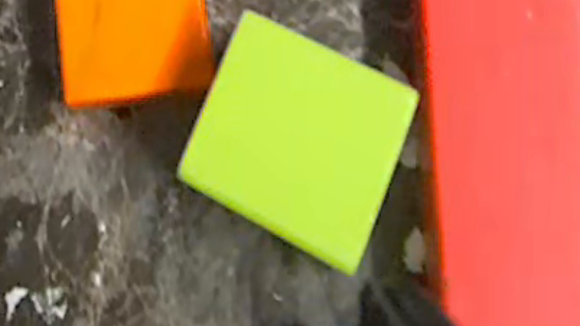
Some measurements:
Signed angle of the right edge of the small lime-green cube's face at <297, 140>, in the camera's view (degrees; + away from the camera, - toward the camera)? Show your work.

Normal (right, down, forward): [0.04, -0.07, -1.00]
Result: 3

